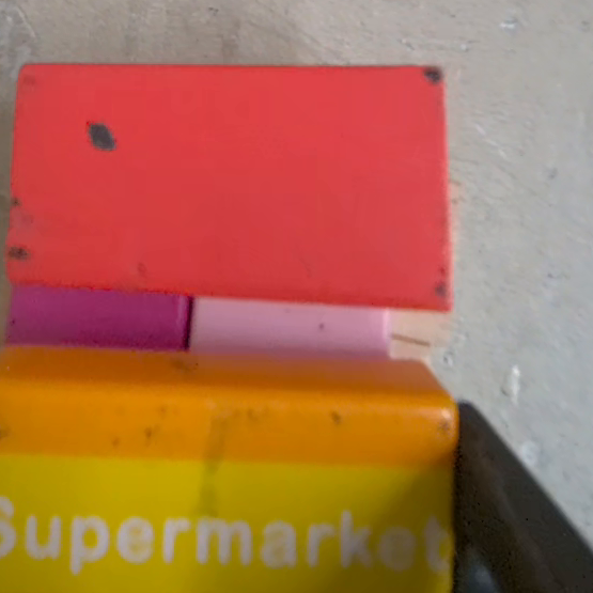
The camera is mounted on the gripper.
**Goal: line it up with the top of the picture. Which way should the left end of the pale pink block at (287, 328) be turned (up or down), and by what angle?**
Turn it 3 deg down

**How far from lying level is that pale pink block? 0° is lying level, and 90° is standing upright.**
9 deg

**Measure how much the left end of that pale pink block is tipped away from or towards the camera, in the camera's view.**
5 deg towards the camera

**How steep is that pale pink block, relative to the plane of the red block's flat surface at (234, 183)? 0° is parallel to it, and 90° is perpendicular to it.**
9 deg

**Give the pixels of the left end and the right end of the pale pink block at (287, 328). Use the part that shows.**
(189, 322) and (389, 334)

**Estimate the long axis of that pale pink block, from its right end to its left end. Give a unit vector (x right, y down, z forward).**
[-0.99, -0.03, -0.09]

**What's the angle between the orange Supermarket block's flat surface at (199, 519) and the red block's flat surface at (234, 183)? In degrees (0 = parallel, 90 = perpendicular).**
11 deg

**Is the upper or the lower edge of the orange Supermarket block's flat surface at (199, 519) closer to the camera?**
The upper edge

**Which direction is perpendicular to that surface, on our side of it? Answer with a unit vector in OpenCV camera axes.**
[0.11, 0.20, -0.97]

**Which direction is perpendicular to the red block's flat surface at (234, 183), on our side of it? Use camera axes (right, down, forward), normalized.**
[-0.06, 0.12, -0.99]

